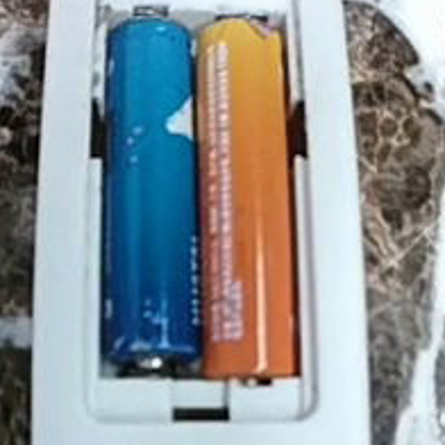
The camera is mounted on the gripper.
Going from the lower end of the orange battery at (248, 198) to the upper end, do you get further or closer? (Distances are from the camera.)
further
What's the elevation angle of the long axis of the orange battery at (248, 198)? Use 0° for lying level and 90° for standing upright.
0°
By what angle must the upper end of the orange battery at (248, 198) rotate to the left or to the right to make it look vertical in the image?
turn it right by 2°
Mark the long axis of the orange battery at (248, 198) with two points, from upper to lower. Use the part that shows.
(240, 18) and (254, 377)
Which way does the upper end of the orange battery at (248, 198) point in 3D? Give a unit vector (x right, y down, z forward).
[-0.02, -0.94, 0.35]
